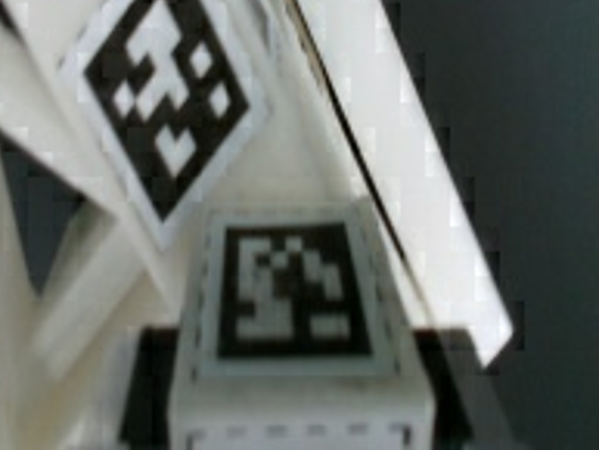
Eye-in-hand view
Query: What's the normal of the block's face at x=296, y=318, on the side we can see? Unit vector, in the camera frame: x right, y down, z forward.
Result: (0.05, -0.87, -0.49)
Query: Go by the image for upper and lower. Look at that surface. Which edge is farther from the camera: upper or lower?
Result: upper
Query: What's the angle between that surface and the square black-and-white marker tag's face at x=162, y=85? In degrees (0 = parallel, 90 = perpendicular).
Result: 87°
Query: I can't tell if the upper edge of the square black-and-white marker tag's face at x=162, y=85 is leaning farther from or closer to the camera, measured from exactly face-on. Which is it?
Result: closer
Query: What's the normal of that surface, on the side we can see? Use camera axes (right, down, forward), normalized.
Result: (0.11, 0.45, -0.89)
